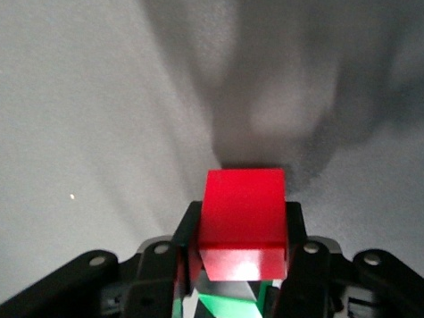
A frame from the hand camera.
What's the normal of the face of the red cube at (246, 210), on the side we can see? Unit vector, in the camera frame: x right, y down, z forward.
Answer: [-0.14, -0.65, -0.74]
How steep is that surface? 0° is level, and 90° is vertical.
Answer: 88°
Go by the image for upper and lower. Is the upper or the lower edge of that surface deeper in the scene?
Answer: the upper edge
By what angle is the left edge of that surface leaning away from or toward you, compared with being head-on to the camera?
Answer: 5° away from me
